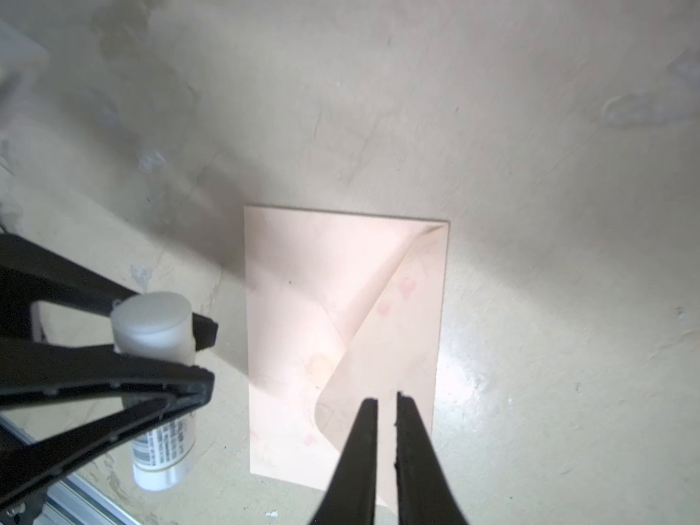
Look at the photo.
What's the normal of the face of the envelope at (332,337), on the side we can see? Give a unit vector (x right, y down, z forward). [-0.33, 0.24, -0.91]
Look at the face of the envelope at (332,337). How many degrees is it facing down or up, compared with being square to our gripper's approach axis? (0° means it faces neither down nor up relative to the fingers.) 17° up
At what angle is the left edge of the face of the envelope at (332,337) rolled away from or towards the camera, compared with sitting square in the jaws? 13° away
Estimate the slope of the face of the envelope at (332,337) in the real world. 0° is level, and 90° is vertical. 0°
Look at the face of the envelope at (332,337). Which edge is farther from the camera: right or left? left
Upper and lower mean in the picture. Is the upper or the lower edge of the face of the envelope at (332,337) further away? lower
